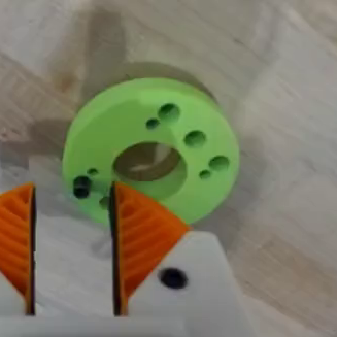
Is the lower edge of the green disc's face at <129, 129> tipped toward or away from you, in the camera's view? away from me
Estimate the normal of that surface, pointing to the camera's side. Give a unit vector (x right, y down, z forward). [0.12, 0.55, -0.83]
